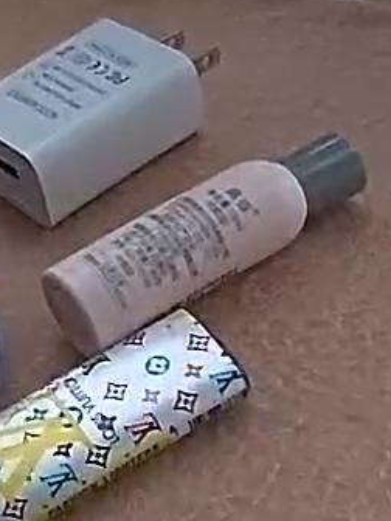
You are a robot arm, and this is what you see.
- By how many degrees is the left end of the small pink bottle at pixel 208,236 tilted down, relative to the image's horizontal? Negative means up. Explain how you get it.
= Ends: left 57,322; right 361,156
Result: 29
